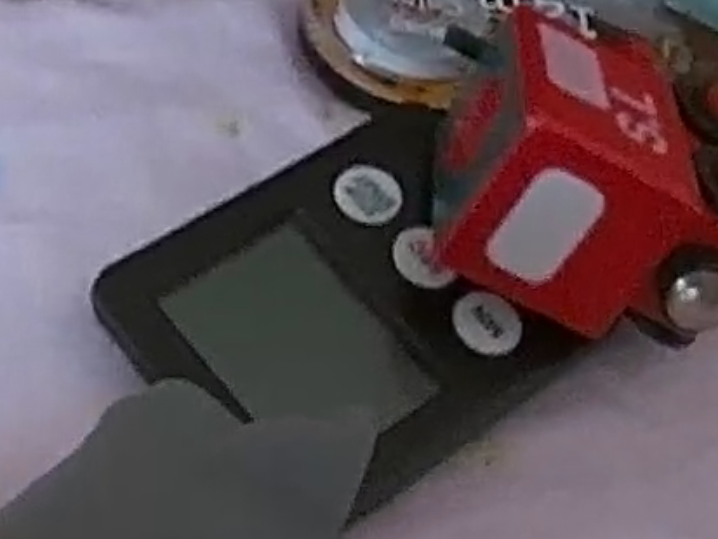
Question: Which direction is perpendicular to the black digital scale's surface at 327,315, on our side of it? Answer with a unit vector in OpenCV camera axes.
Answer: [0.18, -0.52, -0.84]

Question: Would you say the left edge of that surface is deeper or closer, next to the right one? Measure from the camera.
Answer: closer

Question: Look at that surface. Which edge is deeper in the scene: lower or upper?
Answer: upper

